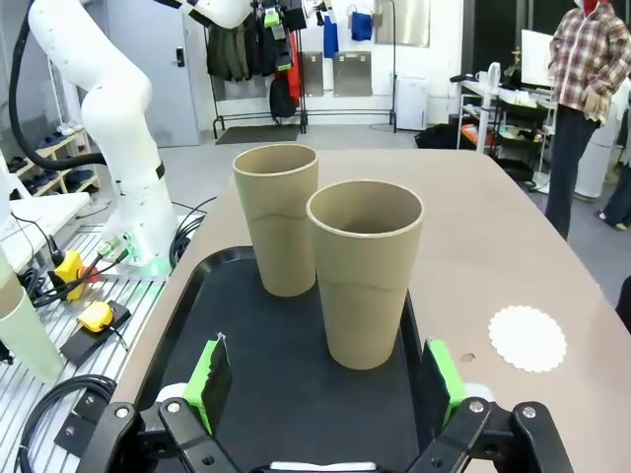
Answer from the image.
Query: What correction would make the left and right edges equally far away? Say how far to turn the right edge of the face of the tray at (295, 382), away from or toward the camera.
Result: Turn it 6° away from the camera.
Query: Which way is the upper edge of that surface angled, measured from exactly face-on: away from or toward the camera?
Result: Away.
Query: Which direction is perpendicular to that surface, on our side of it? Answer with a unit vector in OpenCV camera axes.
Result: x=-0.05, y=-0.83, z=-0.55
